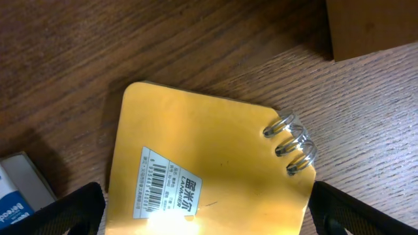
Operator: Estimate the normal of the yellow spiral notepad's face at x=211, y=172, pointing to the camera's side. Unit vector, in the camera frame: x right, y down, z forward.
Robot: [-0.06, 0.08, -1.00]
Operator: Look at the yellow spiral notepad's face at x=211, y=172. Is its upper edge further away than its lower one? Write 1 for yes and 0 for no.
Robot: 0
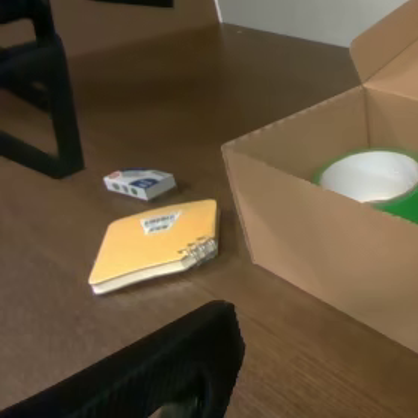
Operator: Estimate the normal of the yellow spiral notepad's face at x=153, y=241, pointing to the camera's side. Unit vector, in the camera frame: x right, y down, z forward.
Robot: [-0.28, -0.81, -0.51]
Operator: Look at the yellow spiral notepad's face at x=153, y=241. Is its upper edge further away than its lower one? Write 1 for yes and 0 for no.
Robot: 1
